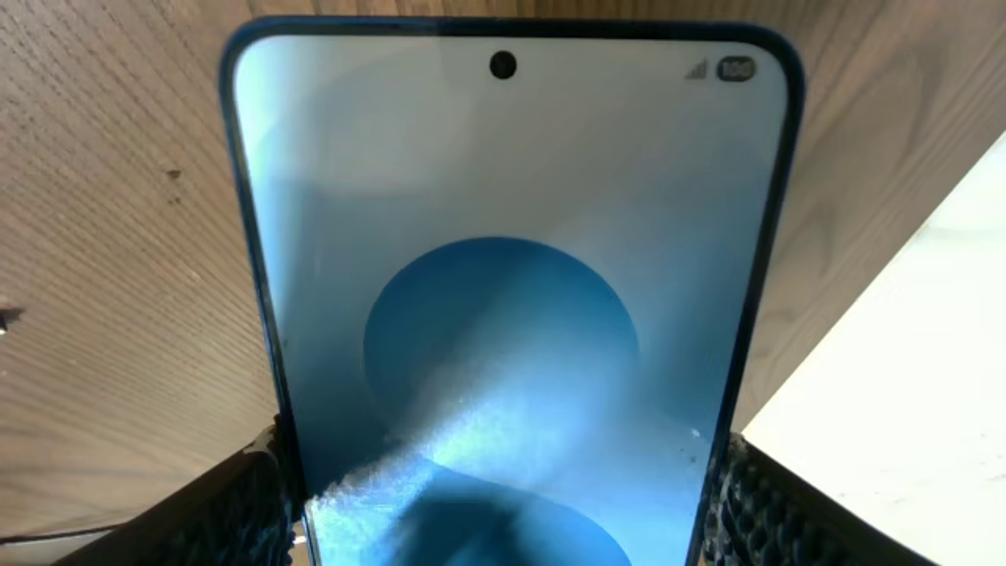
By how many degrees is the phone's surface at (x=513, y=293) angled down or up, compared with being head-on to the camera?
Down by 25°
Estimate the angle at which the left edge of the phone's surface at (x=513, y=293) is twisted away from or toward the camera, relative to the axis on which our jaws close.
Away by 5°
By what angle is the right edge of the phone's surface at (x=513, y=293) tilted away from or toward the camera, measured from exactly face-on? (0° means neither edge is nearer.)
Toward by 5°
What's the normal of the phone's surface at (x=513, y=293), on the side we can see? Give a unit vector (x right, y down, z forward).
[-0.09, 0.40, -0.91]
